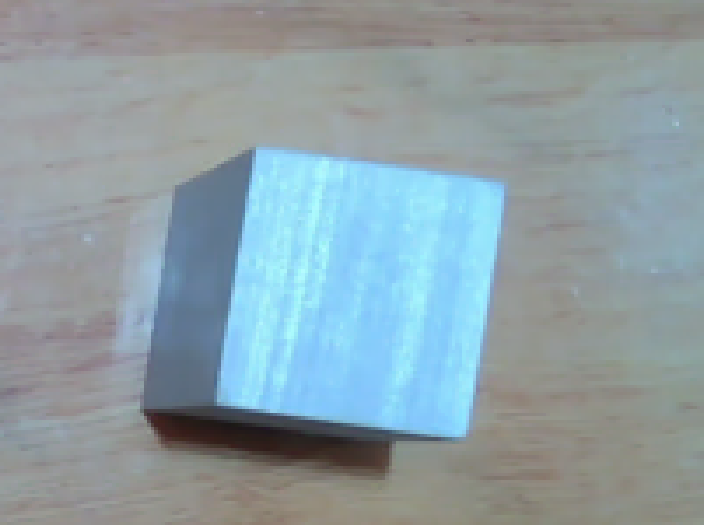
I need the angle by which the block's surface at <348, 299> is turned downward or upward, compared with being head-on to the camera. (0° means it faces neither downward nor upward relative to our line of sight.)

up by 6 degrees

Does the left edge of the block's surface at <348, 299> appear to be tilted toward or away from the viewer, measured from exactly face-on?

toward

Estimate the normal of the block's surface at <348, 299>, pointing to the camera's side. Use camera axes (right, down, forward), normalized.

x=0.36, y=-0.11, z=-0.92

